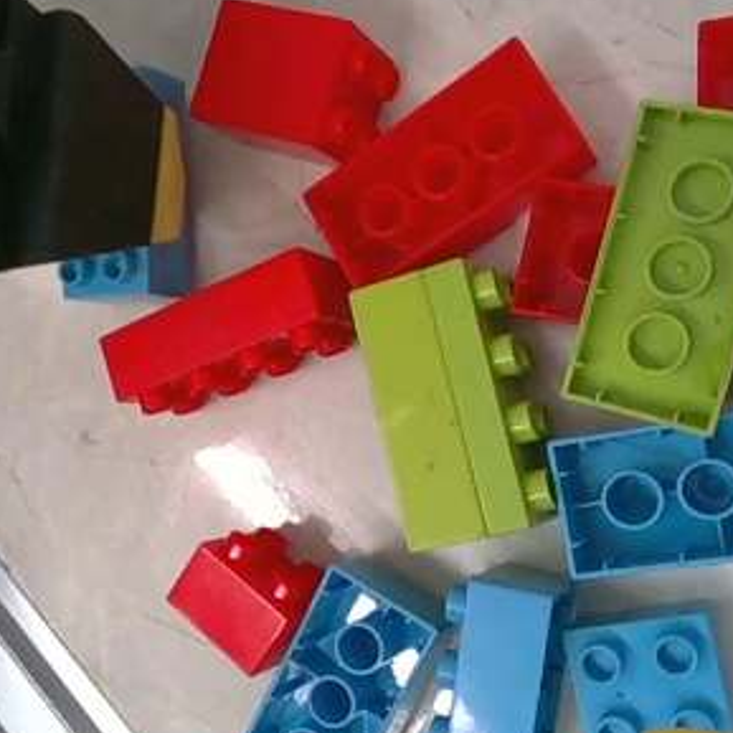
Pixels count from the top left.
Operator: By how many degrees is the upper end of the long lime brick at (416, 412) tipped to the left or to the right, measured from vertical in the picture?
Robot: to the left by 13°
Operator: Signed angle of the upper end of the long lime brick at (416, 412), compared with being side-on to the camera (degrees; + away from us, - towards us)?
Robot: 5
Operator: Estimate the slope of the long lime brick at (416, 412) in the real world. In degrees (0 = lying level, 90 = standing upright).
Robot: 0°
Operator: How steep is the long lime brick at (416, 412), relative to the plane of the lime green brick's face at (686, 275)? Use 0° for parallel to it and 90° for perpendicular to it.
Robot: 2°
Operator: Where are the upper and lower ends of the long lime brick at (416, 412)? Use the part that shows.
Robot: (385, 281) and (448, 545)
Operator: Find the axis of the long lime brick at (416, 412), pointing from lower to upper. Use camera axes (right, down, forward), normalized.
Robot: [-0.22, -0.96, 0.14]
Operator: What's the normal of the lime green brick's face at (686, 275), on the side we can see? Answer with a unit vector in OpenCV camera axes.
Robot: [-0.41, 0.00, -0.91]
